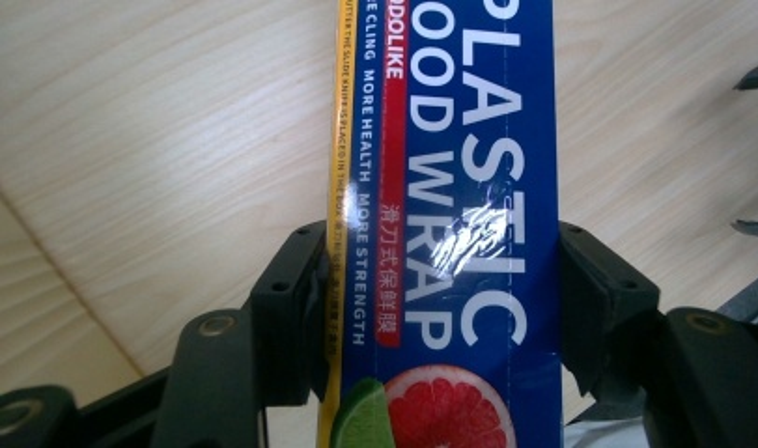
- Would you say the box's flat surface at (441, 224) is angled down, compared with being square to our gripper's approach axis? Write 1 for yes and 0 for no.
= 0
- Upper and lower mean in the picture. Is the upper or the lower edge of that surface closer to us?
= lower
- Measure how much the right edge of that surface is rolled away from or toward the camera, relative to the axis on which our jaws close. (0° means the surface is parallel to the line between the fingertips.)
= away by 4 degrees
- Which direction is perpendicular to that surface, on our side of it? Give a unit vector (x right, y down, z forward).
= (0.04, -0.18, -0.98)
